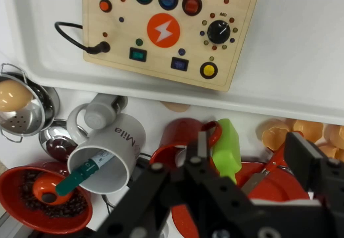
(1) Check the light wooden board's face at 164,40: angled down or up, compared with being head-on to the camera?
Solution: Down
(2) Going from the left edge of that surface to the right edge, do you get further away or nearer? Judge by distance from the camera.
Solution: Nearer
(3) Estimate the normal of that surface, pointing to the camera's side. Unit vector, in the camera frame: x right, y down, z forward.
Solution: [-0.18, 0.49, -0.85]
